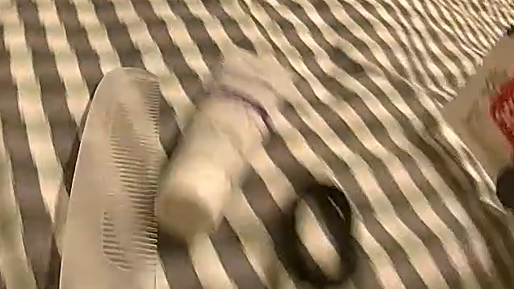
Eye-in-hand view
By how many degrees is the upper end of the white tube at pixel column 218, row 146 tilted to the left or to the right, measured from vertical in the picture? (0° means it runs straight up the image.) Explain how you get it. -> Ends: upper column 261, row 56; lower column 173, row 235
Result: 26° to the right.
